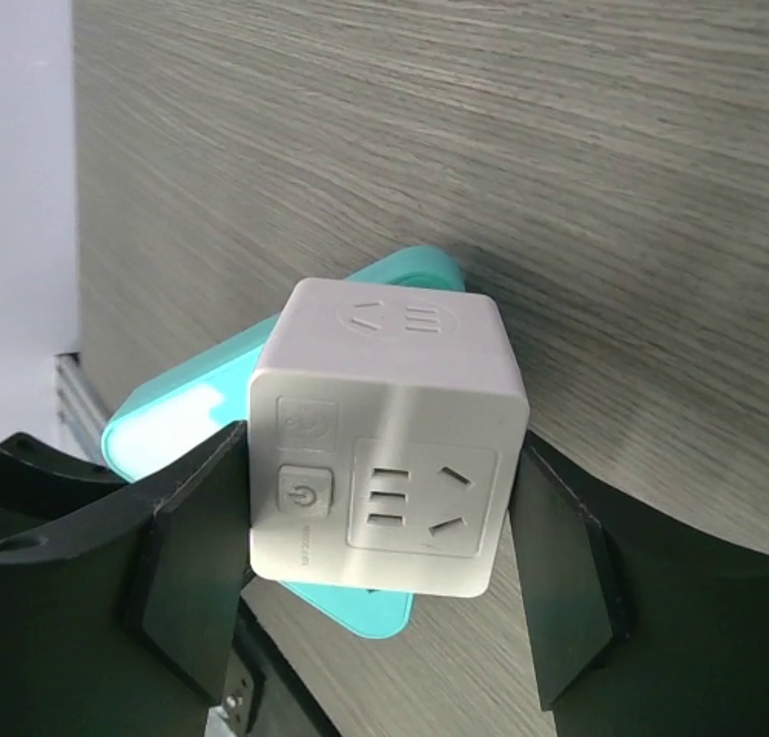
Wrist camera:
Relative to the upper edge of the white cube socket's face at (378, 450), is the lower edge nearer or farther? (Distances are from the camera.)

farther

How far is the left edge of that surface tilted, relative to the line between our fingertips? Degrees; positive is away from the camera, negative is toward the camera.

3

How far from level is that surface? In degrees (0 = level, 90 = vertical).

43°

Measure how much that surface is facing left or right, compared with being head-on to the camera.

left by 5°

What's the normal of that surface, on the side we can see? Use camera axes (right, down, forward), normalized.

(-0.08, 0.35, -0.93)

